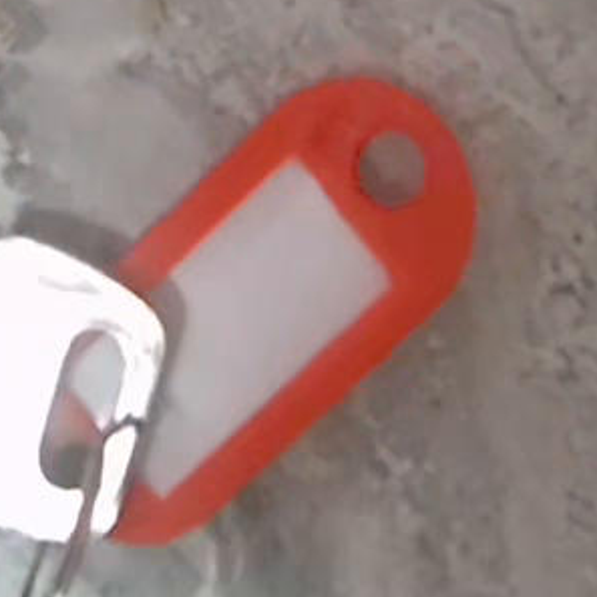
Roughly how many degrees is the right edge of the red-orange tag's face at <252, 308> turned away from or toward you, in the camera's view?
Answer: toward by 6°
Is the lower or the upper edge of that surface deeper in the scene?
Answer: lower
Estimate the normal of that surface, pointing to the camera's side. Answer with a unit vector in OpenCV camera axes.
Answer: [-0.08, 0.29, -0.95]
